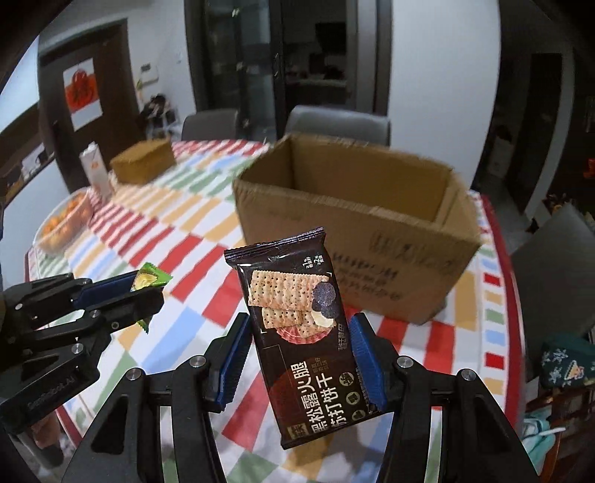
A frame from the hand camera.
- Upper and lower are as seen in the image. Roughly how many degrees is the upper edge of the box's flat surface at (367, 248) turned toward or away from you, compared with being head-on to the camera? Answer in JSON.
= {"direction": "toward", "degrees": 44}
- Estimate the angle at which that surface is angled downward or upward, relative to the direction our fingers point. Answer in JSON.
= {"direction": "down", "degrees": 35}
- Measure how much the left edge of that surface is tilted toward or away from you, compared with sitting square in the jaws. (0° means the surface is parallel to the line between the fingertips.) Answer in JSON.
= {"direction": "away", "degrees": 22}
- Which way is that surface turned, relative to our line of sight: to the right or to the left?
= left
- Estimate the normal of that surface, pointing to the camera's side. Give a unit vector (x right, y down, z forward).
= x=-0.39, y=0.66, z=-0.64
